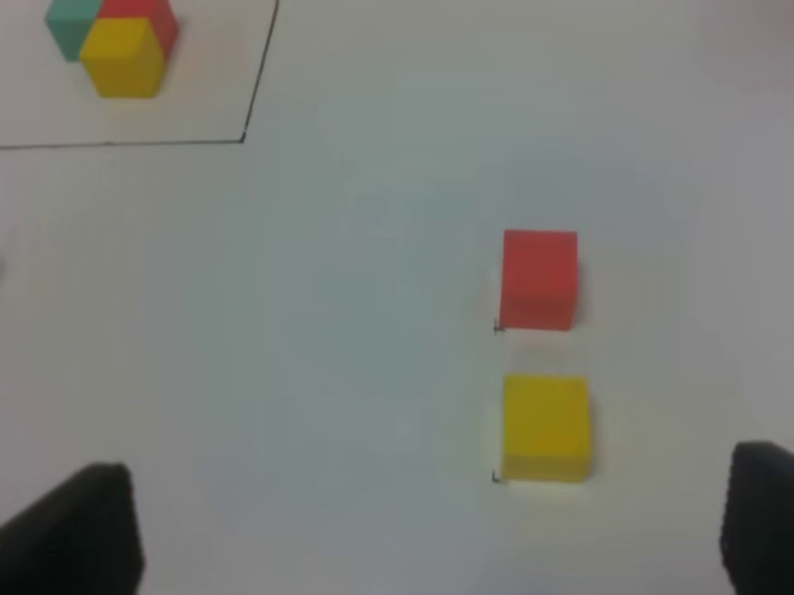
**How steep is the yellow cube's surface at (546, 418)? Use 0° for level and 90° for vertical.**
2°

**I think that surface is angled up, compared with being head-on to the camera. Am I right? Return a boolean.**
True

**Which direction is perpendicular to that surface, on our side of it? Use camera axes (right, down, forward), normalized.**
[-0.06, -0.52, -0.85]

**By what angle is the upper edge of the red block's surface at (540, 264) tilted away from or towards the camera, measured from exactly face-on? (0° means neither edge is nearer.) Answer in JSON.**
{"direction": "away", "degrees": 33}

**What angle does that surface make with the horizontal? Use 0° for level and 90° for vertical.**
3°

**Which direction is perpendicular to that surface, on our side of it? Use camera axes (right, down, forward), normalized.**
[-0.06, -0.51, -0.86]

